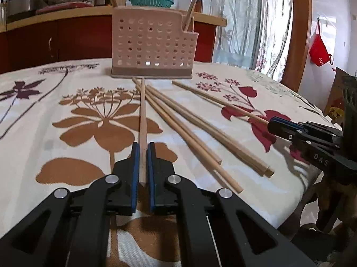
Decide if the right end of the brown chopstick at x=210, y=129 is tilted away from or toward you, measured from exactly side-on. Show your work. Ends: right x=272, y=175; left x=145, y=85
Axis, left to right (right, down, forward): [0.65, 0.54, -0.54]
Result: Toward.
